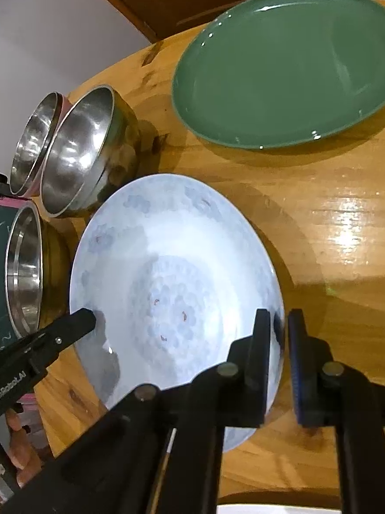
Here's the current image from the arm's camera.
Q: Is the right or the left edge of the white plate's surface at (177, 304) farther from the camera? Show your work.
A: Normal (right, down, forward): (-0.57, -0.06, -0.82)
Result: Left.
